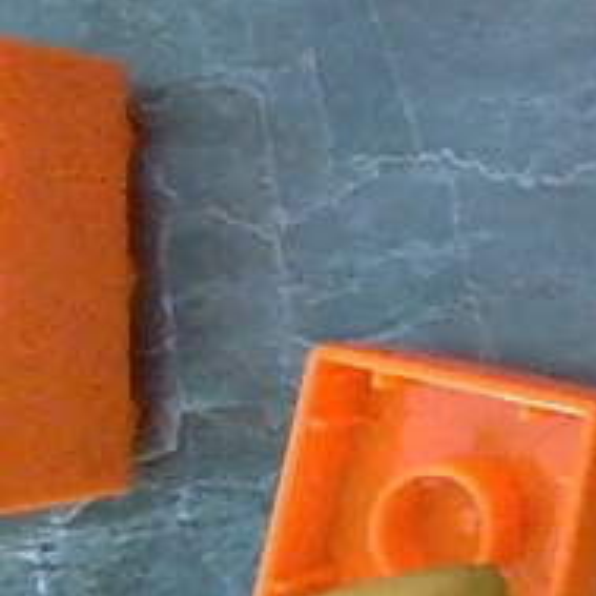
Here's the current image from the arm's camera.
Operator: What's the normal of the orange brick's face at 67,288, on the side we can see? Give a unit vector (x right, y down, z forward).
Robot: x=0.78, y=-0.07, z=-0.62
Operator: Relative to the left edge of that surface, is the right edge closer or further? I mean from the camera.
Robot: Further
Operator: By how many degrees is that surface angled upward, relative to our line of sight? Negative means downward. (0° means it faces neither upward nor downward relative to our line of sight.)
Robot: 6
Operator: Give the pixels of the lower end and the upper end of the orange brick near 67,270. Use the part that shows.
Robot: 66,503 and 66,42
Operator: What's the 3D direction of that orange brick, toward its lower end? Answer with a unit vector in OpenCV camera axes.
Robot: x=0.05, y=1.00, z=-0.06
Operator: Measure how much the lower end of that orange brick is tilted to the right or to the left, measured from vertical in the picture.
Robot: 0 deg
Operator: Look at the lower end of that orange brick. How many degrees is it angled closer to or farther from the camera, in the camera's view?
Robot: Closer by 5 deg
